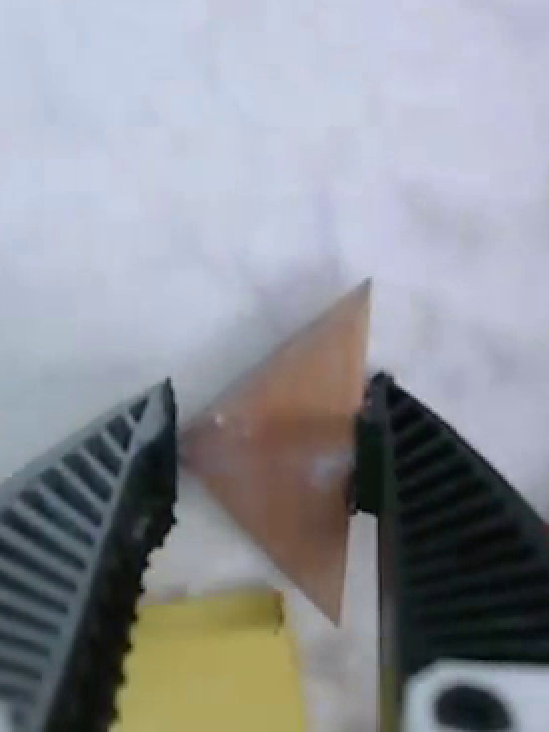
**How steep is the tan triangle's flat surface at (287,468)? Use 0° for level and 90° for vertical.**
8 deg.

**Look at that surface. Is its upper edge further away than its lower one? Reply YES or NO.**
NO

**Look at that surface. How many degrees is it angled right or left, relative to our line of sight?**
Right by 9 deg.

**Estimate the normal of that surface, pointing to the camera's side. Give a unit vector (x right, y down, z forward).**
x=0.13, y=0.36, z=-0.92

